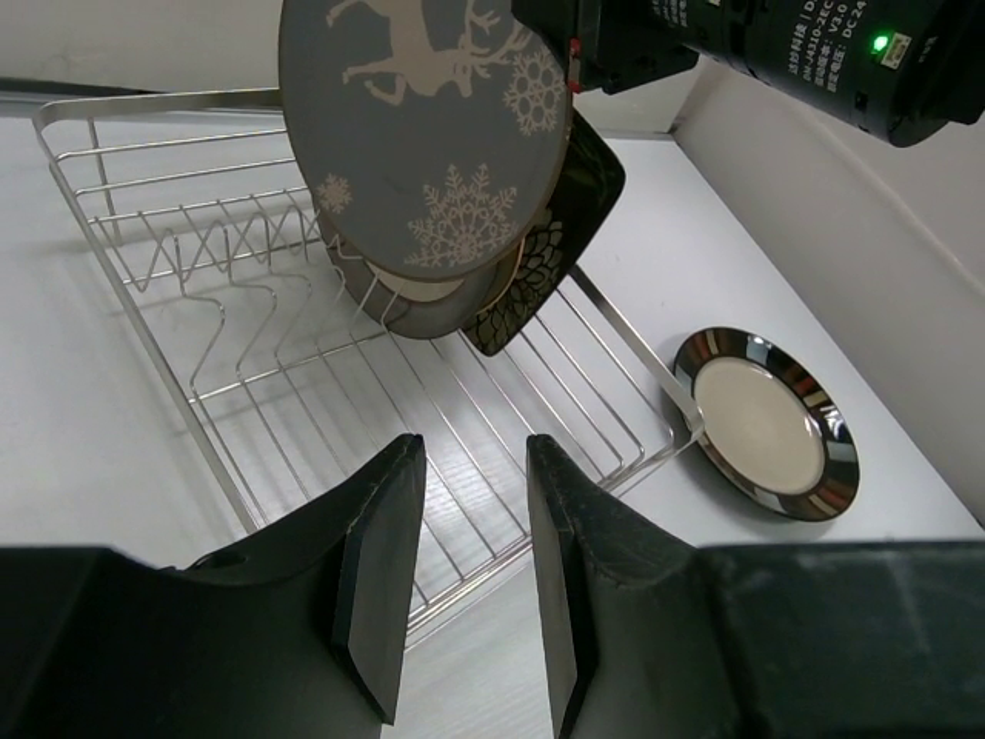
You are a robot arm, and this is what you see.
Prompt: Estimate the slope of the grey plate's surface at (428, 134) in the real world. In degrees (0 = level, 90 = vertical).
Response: 74°

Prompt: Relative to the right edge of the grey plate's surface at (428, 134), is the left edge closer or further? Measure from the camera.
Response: further

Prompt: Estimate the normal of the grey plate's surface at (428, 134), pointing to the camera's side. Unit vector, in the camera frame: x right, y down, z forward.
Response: x=-0.46, y=0.33, z=-0.83

